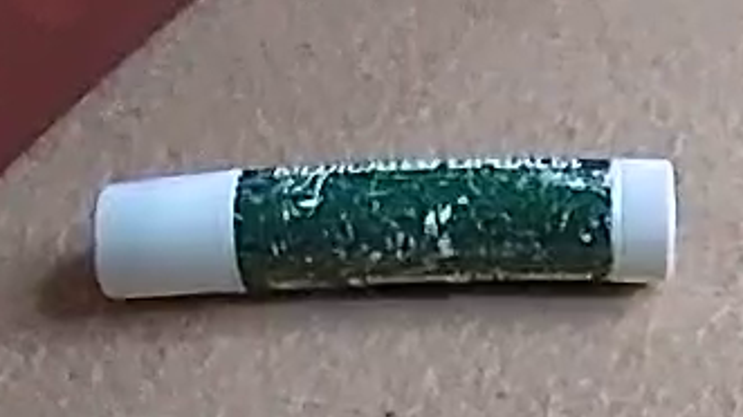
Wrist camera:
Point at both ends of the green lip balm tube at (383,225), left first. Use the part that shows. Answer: (94,247) and (674,221)
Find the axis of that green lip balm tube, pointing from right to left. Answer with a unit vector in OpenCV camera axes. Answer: (-0.99, 0.04, 0.13)
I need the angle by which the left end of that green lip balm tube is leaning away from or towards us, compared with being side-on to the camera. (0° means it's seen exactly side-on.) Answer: 7 degrees away
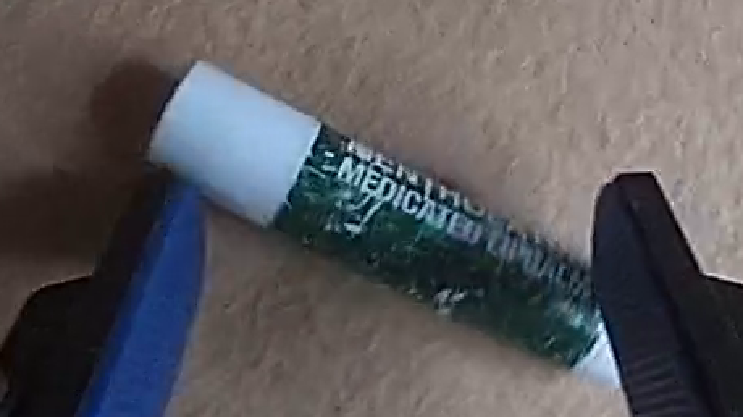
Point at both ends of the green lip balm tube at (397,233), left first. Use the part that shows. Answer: (161,102) and (638,351)
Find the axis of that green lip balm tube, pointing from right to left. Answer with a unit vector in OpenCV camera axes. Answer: (-0.87, -0.47, -0.12)
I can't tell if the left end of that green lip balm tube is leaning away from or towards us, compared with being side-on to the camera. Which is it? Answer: towards
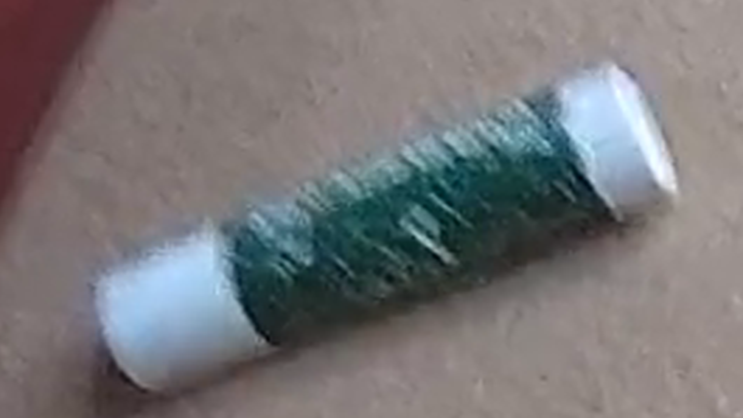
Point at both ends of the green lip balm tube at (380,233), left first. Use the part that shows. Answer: (103,345) and (660,126)
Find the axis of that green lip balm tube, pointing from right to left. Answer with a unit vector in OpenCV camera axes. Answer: (-0.90, 0.35, 0.26)
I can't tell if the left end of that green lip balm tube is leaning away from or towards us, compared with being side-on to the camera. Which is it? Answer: away
